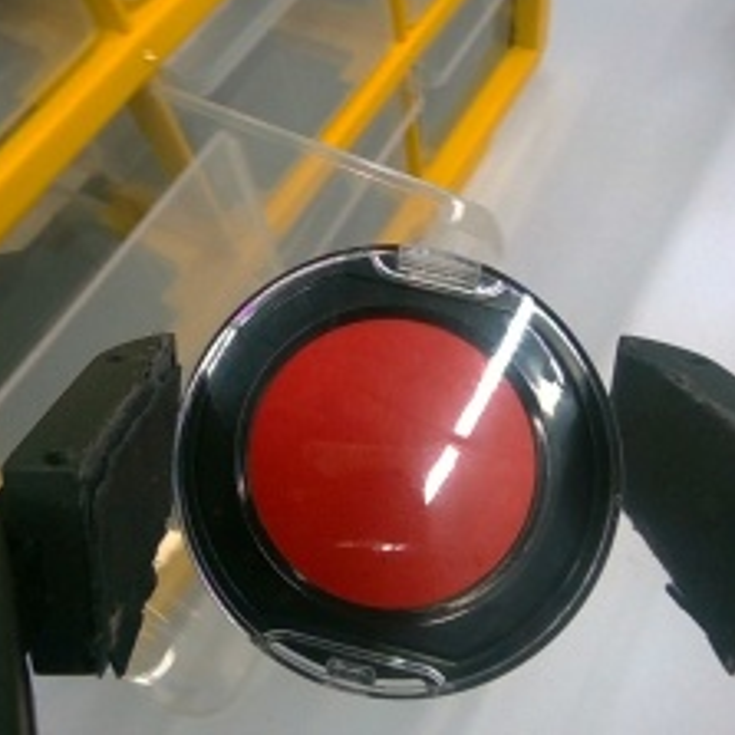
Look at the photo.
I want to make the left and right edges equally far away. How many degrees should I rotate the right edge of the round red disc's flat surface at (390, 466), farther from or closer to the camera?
Turn it 5 deg closer to the camera.
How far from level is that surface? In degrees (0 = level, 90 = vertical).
17 deg.
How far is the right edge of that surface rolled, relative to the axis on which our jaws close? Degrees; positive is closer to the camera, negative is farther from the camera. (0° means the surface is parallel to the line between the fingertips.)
0
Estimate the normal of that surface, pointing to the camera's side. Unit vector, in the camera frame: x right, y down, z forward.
x=0.05, y=-0.22, z=-0.97
